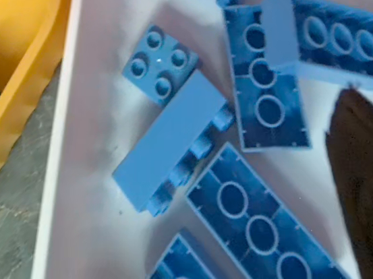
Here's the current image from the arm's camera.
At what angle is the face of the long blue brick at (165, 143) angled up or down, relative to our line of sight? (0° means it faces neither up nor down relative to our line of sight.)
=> down by 1°
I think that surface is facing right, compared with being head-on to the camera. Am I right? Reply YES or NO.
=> NO
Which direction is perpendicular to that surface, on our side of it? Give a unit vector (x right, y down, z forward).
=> x=-0.11, y=0.01, z=-0.99
